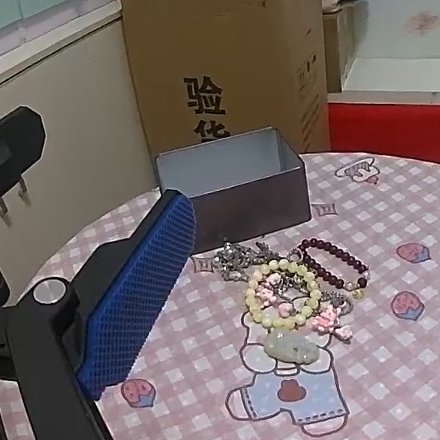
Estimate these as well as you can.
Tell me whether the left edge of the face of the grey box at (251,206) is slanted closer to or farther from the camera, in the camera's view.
closer

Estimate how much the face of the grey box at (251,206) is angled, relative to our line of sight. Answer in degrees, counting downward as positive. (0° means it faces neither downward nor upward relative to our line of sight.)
34

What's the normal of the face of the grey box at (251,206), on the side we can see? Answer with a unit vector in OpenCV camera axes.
x=0.22, y=0.57, z=-0.79

